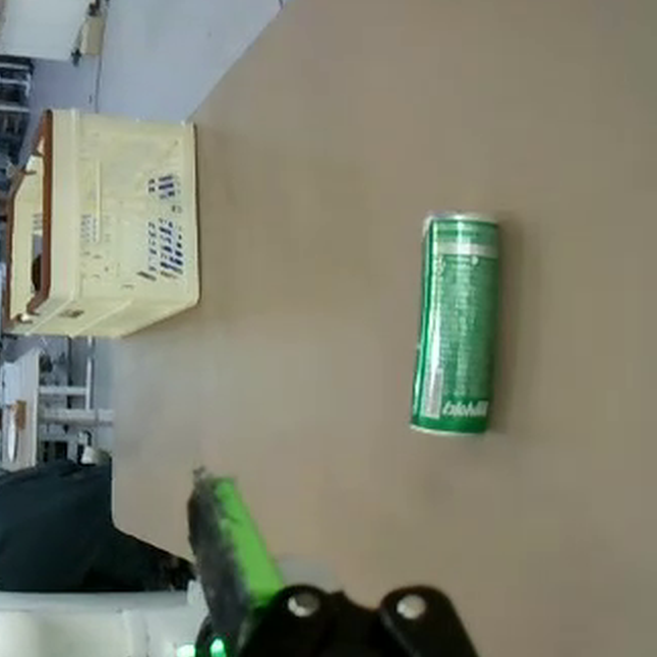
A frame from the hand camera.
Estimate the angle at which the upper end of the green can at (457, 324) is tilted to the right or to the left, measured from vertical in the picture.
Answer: 5 degrees right
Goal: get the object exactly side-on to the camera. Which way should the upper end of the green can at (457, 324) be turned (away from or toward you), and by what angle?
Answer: Turn it 1 degree away from me
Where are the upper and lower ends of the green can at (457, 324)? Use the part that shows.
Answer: (464, 215) and (444, 433)
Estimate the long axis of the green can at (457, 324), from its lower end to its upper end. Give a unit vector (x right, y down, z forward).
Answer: (0.09, -1.00, -0.04)
